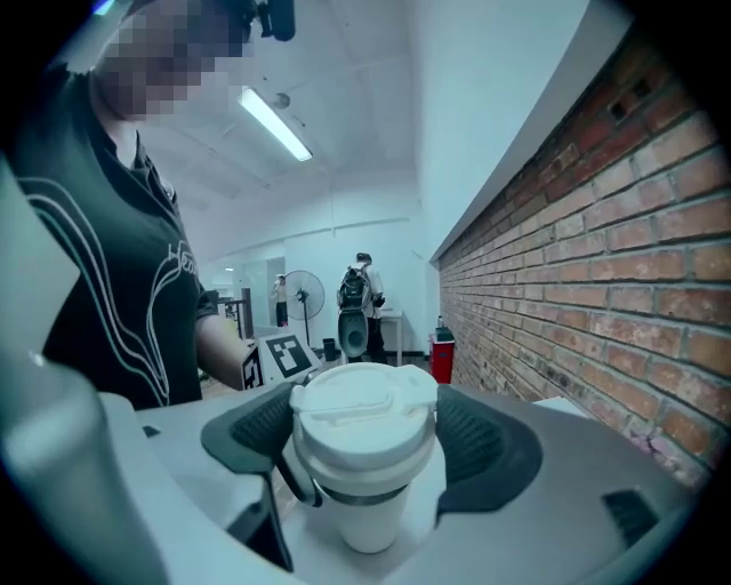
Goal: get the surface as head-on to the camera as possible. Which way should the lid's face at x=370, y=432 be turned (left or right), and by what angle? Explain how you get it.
Normal (right, down, forward): x=-0.08, y=-0.93, z=-0.35
Result: turn it right by 4°
